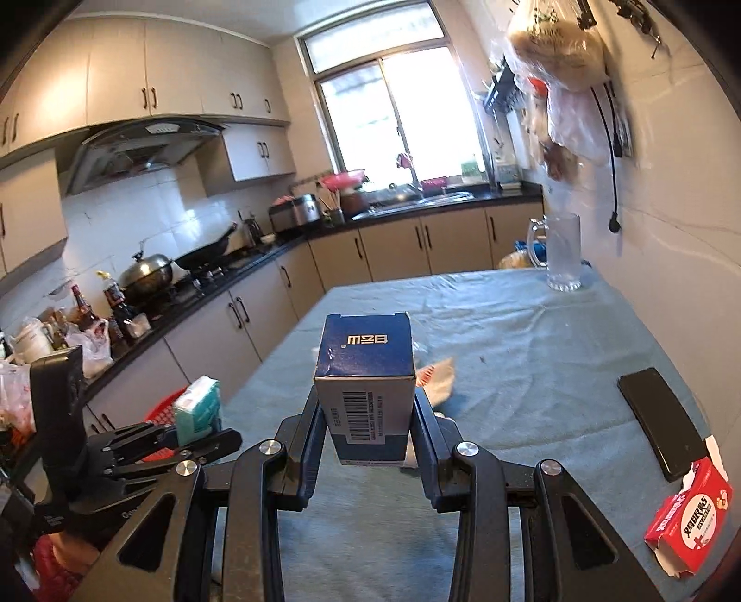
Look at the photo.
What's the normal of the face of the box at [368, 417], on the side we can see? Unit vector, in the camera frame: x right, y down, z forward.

x=-0.01, y=0.55, z=-0.83

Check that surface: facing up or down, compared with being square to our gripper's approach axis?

Down.

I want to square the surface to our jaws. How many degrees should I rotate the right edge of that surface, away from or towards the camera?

Turn it away from the camera by 2°.

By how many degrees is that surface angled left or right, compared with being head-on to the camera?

Left by 2°.

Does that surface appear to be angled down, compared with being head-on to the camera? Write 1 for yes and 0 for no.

1

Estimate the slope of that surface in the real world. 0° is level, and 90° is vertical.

81°.

